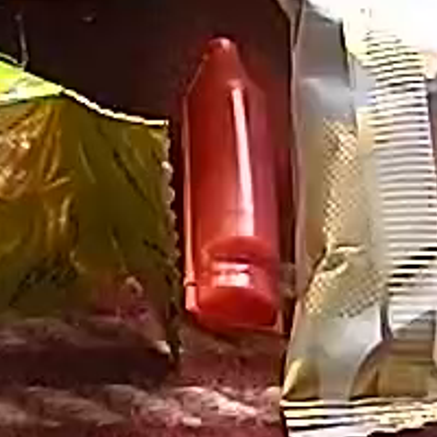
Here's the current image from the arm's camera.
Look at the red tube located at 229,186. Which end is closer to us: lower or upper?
The lower end

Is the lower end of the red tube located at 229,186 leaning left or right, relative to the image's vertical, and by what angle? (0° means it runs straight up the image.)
Right by 4°

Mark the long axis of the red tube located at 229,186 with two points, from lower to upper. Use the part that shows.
237,337 and 218,35

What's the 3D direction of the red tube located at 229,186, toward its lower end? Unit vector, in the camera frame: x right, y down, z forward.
x=0.04, y=0.75, z=-0.66

